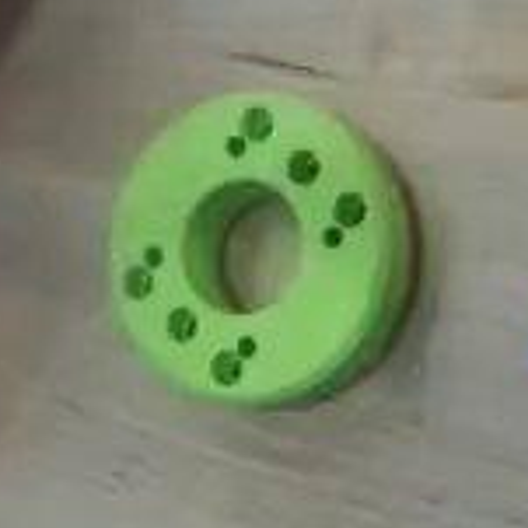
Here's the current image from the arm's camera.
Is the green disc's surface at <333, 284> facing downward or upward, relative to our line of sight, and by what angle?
11° up
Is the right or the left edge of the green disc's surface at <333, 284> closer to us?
right
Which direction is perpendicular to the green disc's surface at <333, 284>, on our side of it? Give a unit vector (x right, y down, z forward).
[-0.48, -0.19, -0.86]
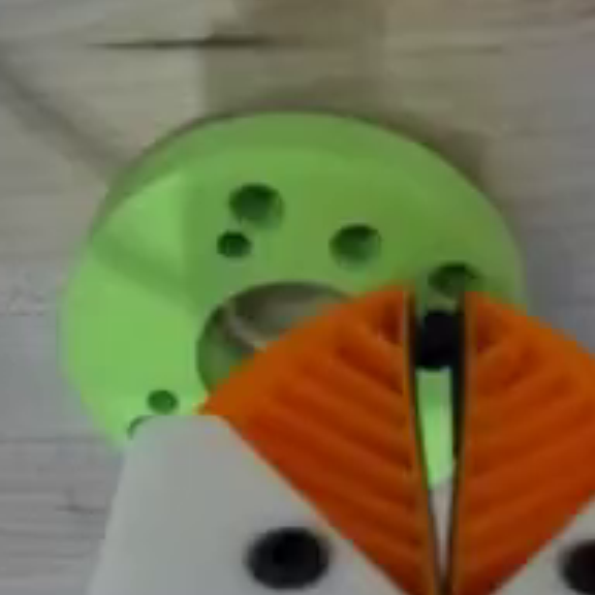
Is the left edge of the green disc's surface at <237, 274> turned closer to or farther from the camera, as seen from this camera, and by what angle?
7° farther
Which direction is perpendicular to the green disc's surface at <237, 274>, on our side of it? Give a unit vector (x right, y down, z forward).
[-0.06, 0.56, -0.82]
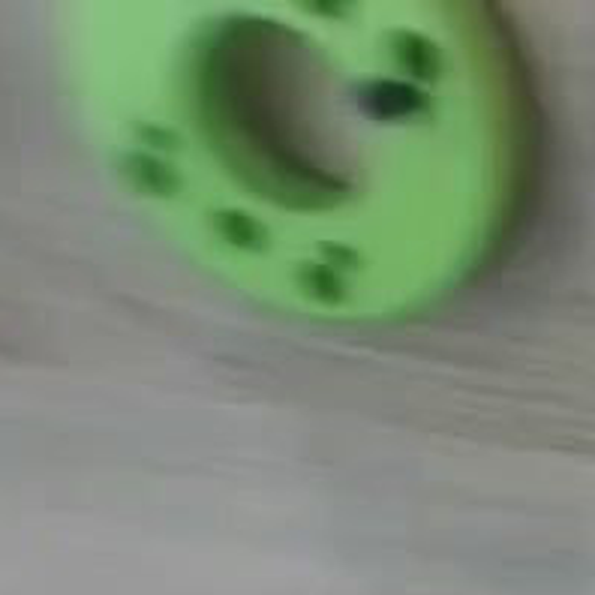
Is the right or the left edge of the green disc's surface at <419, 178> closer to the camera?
right
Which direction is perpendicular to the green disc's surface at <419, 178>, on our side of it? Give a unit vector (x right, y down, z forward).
[-0.49, 0.40, -0.78]
